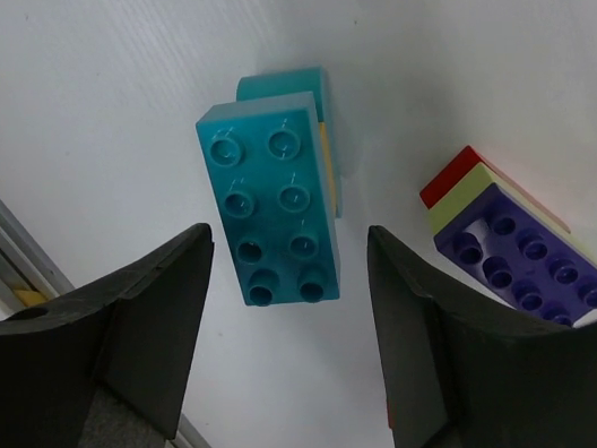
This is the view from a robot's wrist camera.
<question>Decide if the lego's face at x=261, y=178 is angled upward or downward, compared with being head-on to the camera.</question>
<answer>Down</answer>
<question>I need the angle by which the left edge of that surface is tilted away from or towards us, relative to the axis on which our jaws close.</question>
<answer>Away by 2 deg</answer>
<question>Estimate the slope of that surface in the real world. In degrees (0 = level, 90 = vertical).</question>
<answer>3 deg</answer>
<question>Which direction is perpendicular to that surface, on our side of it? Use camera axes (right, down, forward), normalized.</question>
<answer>[-0.06, 0.50, -0.87]</answer>
